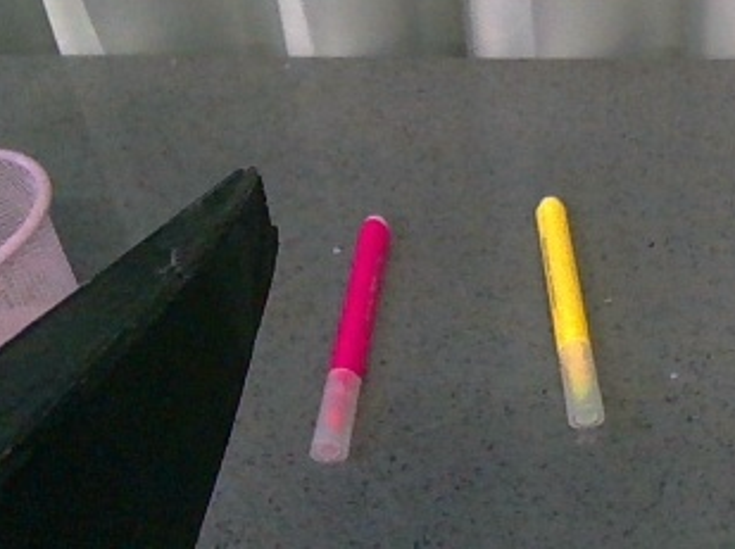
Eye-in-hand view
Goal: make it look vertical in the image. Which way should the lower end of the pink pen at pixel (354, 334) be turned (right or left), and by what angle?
turn it right by 12°
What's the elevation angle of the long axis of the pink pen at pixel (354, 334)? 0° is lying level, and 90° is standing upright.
2°
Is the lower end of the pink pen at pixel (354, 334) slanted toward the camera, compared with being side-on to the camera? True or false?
true
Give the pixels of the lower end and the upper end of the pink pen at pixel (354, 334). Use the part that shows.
(327, 461) and (379, 217)
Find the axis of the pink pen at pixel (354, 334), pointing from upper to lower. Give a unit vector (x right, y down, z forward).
[-0.14, 0.74, -0.66]
